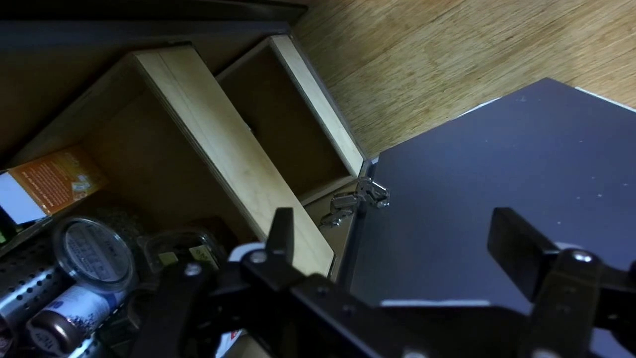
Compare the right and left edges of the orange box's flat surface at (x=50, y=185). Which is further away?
Right.

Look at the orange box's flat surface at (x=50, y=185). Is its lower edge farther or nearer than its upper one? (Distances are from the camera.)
Nearer.

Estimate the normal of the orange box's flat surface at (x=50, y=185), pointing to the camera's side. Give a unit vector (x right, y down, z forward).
[0.83, -0.42, -0.36]

